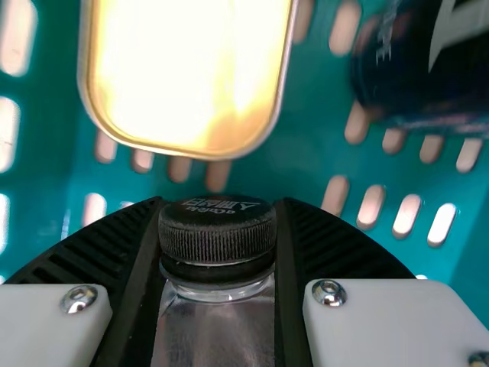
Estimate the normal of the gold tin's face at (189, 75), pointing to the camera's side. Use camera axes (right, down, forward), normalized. x=0.02, y=0.19, z=-0.98
